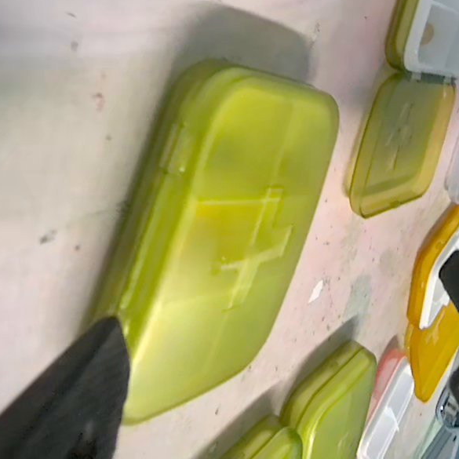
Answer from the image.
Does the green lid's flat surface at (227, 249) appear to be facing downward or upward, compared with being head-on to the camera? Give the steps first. Normal (right, down, forward): x=0.70, y=0.45, z=-0.55
Result: Downward.
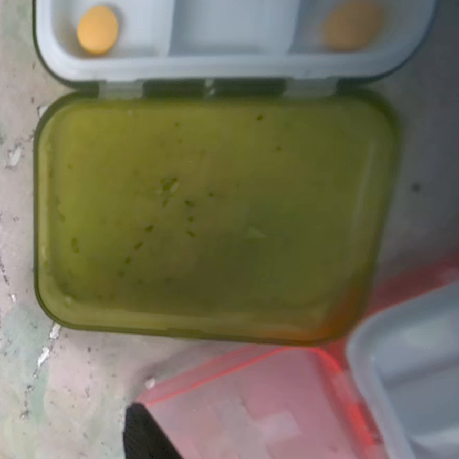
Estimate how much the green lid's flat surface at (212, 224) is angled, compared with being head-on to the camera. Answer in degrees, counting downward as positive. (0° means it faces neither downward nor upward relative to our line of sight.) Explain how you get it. Normal (right, down, forward): x=0.33, y=0.29, z=-0.90
Result: 17
